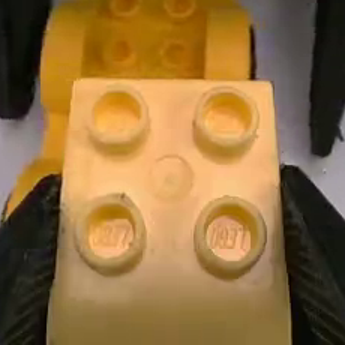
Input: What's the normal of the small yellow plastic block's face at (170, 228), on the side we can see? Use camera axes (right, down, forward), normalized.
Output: x=-0.01, y=-0.18, z=-0.98
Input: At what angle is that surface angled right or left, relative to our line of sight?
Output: left by 1°
